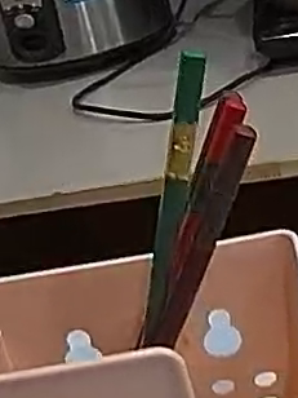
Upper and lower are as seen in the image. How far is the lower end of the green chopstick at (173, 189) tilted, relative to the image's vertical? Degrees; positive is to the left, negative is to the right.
9
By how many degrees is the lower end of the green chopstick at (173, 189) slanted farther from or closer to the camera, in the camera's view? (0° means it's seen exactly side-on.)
36 degrees farther from the camera
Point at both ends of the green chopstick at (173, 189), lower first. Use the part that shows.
(150, 328) and (196, 51)
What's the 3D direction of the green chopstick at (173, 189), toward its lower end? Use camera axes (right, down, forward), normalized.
[-0.12, 0.80, 0.58]
